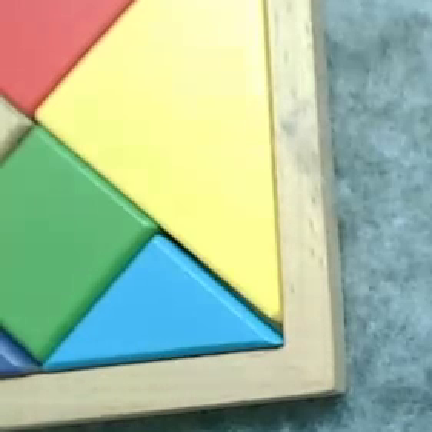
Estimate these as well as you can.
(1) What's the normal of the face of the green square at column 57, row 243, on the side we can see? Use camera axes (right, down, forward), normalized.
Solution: [-0.41, -0.27, -0.87]
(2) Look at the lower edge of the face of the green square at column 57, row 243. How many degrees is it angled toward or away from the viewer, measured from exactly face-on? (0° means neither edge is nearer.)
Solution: 16° toward
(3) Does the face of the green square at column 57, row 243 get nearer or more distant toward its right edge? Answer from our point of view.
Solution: nearer
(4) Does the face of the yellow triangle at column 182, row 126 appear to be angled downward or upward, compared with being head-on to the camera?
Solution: up
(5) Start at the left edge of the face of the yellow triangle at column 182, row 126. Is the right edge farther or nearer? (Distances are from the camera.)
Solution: nearer
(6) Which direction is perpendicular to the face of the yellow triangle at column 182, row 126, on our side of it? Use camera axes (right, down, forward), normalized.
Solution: [-0.43, -0.29, -0.86]
